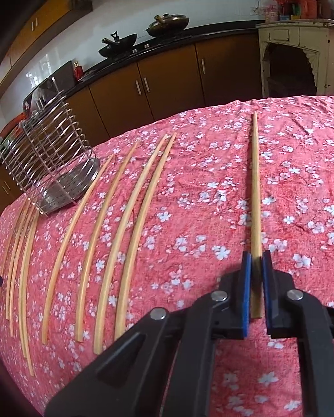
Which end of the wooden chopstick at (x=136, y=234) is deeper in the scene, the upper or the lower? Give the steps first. Ends: upper (x=176, y=132); lower (x=119, y=340)
Axis, lower to upper (right, down, forward): (0.22, -0.78, 0.58)
Result: Upper.
